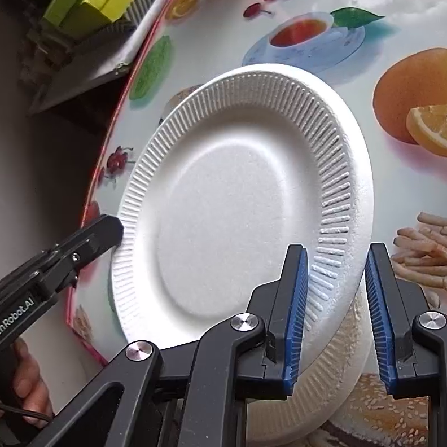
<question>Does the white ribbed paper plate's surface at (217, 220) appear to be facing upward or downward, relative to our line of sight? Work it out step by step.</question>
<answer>Normal (right, down, forward): [-0.67, -0.22, -0.71]
Result: Up.</answer>
